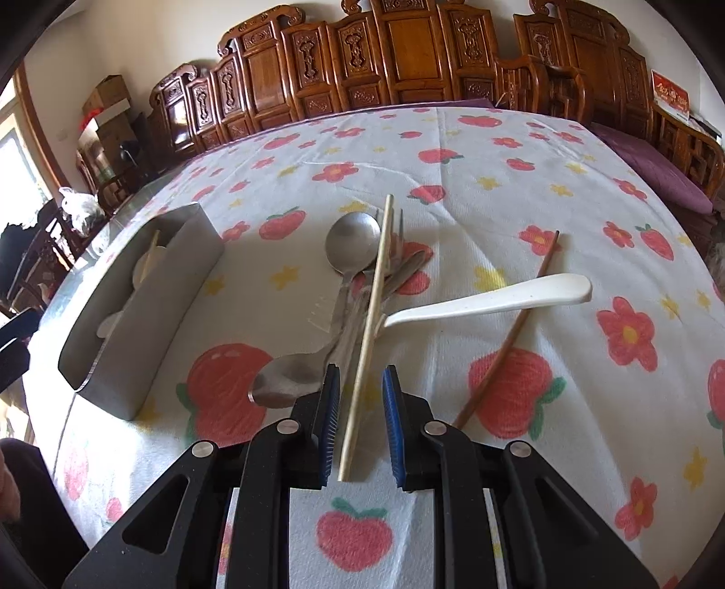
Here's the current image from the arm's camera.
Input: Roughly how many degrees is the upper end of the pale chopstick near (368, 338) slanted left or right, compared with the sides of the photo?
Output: 10 degrees right.
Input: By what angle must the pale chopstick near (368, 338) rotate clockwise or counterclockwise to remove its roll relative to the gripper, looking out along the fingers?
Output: Turn it 14 degrees counterclockwise.
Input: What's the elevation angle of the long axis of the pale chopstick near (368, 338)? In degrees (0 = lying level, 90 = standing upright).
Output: 6 degrees.
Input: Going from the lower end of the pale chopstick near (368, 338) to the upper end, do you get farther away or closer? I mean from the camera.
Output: Farther away.
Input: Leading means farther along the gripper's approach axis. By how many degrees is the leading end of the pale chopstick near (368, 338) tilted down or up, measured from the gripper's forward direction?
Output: 46 degrees up.
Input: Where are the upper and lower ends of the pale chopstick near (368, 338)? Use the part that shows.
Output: (392, 194) and (341, 481)
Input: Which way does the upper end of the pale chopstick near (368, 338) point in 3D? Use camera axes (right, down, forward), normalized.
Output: x=0.17, y=-0.84, z=0.52
